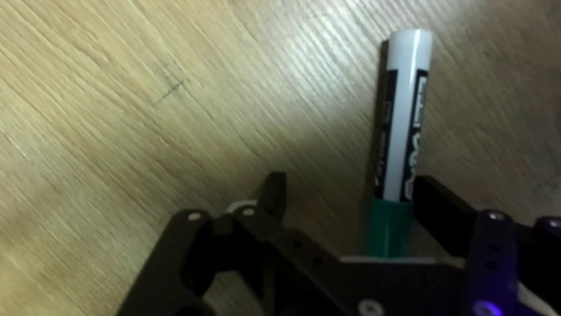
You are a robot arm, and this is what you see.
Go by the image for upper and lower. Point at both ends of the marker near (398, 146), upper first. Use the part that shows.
(412, 29) and (384, 258)
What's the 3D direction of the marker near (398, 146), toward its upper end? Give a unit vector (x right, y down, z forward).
x=0.07, y=-0.99, z=-0.14
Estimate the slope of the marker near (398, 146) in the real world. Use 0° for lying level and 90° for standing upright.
1 degree
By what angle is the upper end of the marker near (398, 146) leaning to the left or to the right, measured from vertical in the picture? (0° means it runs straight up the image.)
7 degrees to the right
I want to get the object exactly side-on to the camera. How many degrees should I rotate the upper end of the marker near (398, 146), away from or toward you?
turn it 5 degrees away from me
